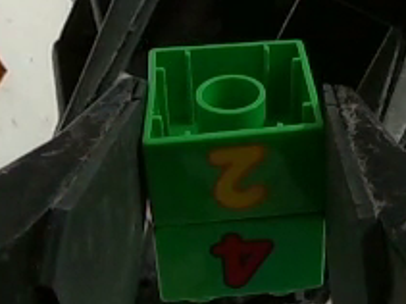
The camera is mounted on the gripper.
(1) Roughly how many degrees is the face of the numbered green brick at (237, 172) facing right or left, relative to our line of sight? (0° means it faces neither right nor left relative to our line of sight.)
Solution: 7 degrees right.
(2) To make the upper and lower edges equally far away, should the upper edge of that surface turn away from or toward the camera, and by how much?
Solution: Turn it 35 degrees away from the camera.
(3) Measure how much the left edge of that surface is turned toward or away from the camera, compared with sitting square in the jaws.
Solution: 8 degrees toward.
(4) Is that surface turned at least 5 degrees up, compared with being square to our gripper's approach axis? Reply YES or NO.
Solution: YES
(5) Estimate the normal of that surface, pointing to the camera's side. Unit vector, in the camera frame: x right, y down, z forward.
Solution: (0.06, 0.55, -0.83)
